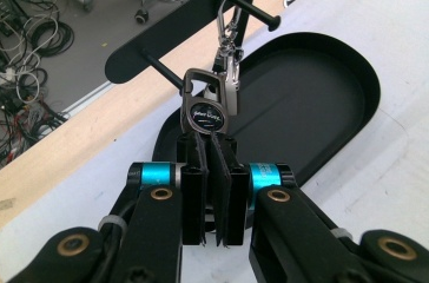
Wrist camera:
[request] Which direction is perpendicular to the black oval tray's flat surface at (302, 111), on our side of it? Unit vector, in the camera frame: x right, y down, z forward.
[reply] [0.02, -0.36, -0.93]
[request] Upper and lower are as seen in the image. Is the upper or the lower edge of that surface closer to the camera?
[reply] lower
